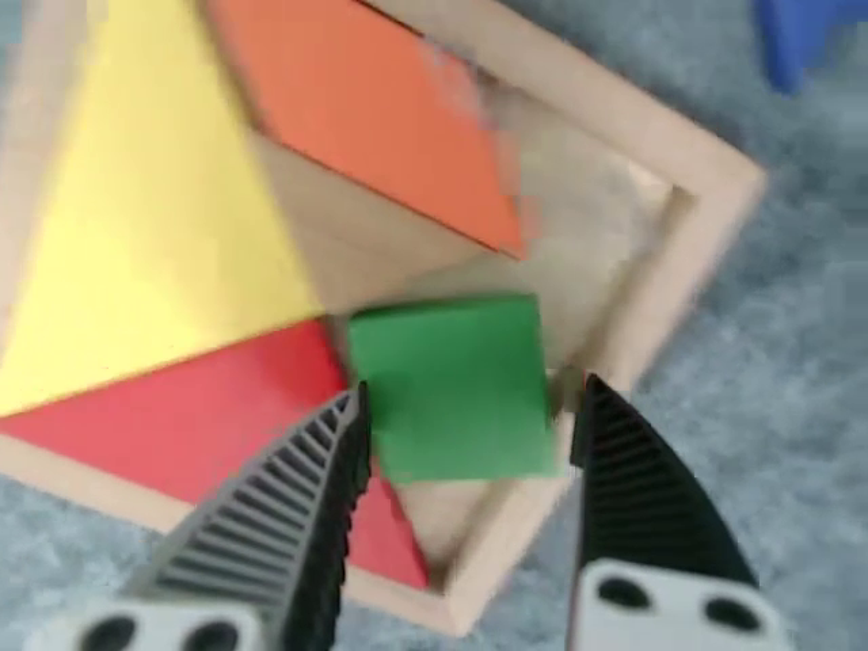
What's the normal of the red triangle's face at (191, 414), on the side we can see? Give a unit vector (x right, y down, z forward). x=0.04, y=0.38, z=-0.92
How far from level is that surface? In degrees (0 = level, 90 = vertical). 2°
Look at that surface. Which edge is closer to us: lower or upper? the upper edge
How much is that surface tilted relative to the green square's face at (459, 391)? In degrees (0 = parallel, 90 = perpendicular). 4°
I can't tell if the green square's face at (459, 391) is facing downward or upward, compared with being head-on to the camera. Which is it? downward
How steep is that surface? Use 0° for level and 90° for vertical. 3°
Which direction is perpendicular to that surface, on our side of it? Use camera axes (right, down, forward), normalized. x=-0.02, y=0.35, z=-0.93
